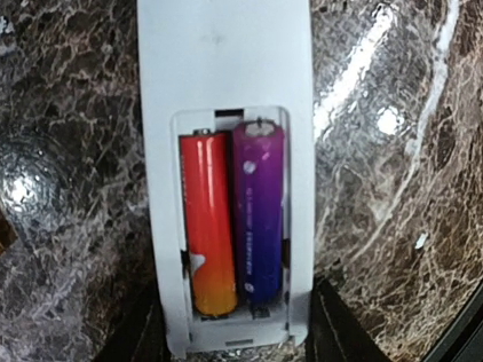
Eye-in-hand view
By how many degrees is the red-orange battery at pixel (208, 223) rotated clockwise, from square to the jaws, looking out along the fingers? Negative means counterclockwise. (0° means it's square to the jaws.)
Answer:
-2
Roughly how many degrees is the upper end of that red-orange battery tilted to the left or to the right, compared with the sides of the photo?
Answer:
left by 4 degrees
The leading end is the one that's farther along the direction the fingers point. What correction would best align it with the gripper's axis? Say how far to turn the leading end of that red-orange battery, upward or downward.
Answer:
turn it down by 70 degrees
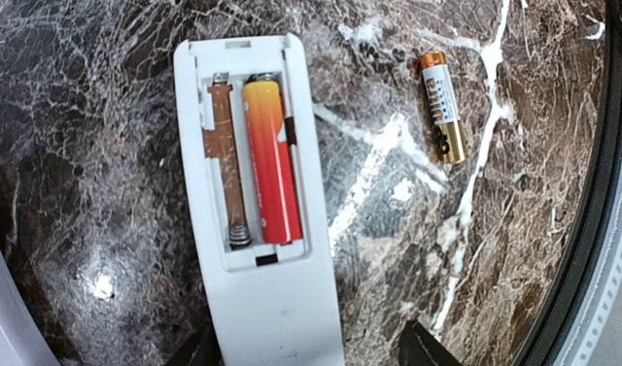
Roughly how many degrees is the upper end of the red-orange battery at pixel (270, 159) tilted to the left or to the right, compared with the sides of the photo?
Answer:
left by 10 degrees
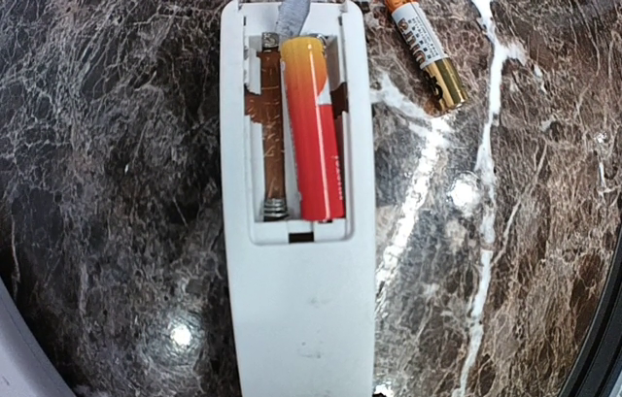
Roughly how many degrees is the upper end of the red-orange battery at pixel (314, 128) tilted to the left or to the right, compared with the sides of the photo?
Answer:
left by 8 degrees
